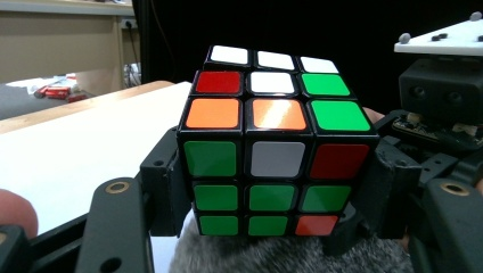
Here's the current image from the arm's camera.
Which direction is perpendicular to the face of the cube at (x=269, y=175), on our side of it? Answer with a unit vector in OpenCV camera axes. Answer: x=-0.04, y=0.58, z=-0.81
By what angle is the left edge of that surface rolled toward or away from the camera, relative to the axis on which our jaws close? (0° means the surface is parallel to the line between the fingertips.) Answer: away by 2°
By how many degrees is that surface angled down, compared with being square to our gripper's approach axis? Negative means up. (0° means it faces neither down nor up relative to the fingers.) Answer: 17
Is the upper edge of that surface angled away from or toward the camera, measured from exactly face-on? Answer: toward
